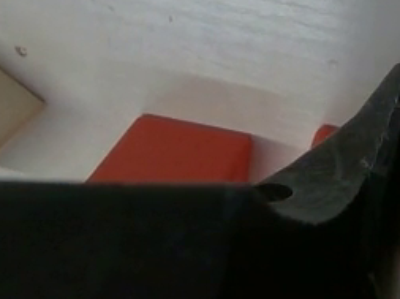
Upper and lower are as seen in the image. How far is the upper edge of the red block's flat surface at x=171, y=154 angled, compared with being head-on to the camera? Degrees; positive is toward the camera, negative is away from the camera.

-48

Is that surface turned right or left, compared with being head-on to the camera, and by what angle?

Left by 3°.

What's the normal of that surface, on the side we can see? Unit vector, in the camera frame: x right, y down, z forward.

[-0.01, -0.75, -0.66]

